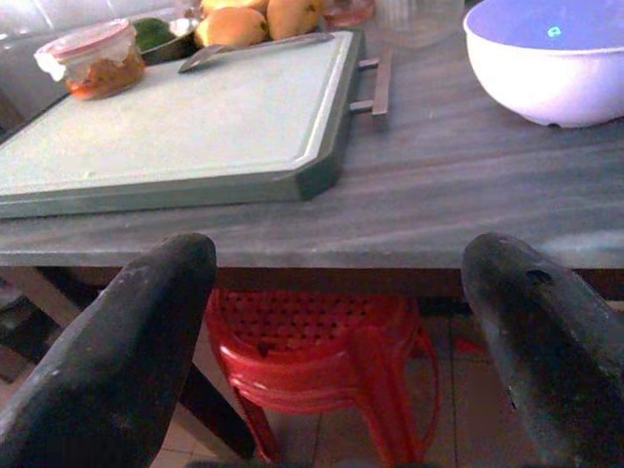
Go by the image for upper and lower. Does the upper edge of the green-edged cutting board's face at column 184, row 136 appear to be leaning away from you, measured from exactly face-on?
yes

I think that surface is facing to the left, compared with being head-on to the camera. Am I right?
yes

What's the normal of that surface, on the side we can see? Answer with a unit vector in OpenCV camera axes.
x=-0.23, y=-0.71, z=-0.66

